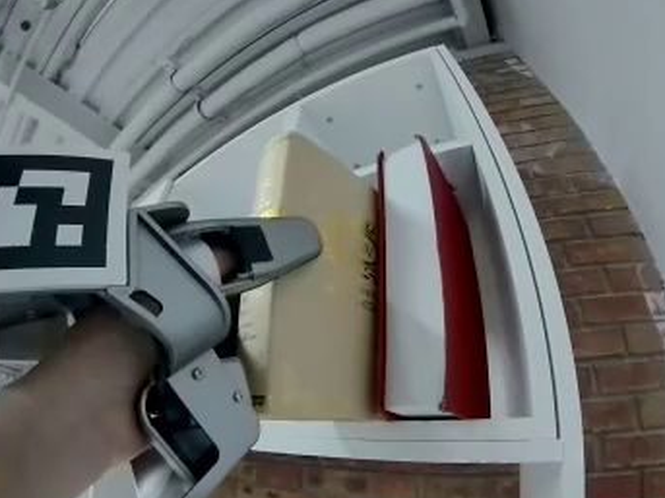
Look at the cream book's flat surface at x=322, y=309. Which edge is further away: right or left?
the right edge

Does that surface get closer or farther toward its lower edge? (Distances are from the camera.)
closer

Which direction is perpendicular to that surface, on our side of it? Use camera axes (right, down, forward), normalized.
[0.71, -0.38, -0.59]

